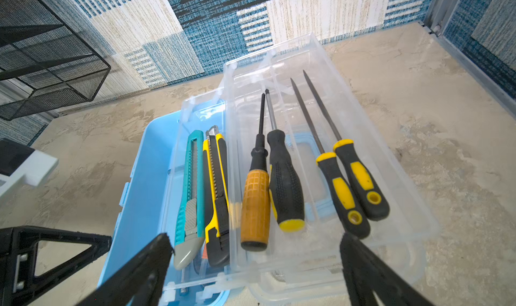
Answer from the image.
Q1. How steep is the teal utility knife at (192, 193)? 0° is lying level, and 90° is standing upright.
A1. 3°

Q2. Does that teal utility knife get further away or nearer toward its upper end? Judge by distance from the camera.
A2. Further away

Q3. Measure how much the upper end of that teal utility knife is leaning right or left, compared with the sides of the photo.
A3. 3° right

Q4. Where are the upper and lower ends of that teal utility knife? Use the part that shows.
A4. (195, 130) and (189, 269)

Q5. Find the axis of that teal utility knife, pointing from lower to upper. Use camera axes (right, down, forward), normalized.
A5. [-0.19, -0.76, 0.62]

